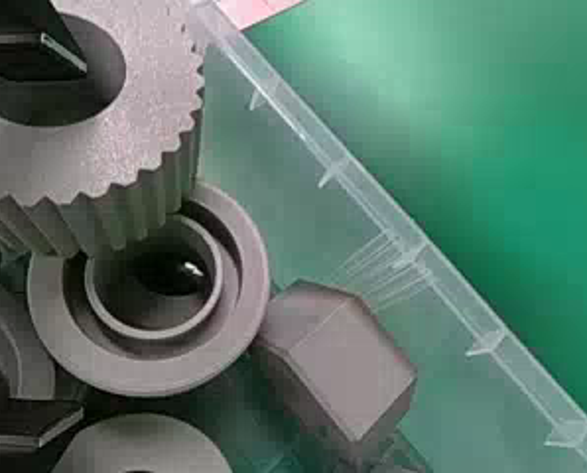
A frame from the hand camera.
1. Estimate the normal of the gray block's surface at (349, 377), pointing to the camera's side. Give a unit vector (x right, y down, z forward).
(0.20, -0.35, -0.91)
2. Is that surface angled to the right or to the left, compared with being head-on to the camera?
right
